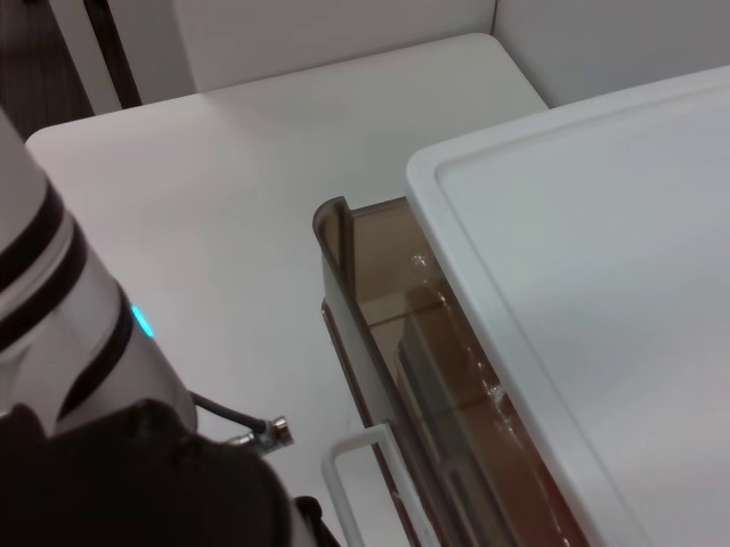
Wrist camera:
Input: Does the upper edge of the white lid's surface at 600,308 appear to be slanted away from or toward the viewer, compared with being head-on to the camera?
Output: away from the viewer
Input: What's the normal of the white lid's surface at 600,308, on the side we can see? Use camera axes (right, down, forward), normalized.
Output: (0.03, -0.59, -0.81)
